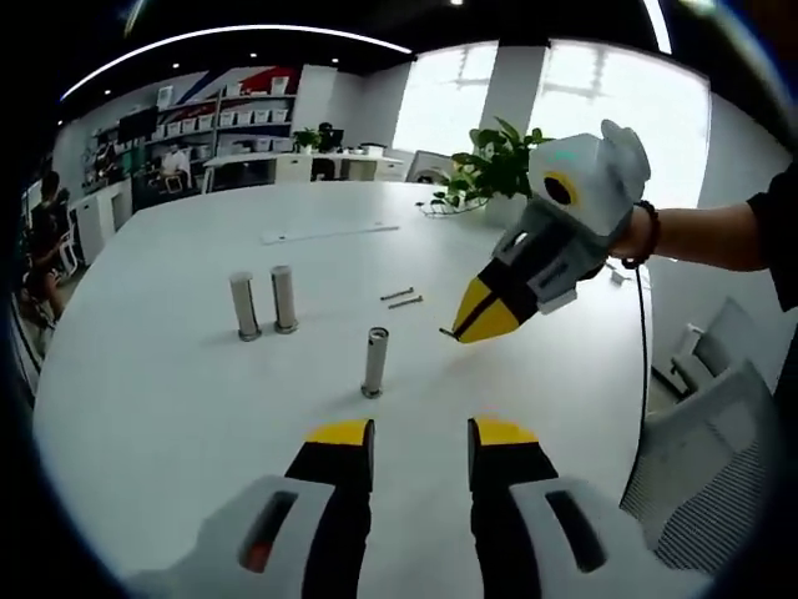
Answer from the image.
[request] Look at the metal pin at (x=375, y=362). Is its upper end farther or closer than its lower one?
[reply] closer
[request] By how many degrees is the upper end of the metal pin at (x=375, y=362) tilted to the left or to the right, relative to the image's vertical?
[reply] to the right by 7°
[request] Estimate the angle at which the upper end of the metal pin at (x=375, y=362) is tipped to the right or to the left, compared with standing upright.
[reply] 0°
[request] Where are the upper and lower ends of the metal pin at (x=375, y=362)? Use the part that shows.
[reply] (x=379, y=327) and (x=371, y=397)
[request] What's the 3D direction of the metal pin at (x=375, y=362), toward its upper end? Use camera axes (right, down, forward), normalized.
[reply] [0.15, -0.84, -0.53]
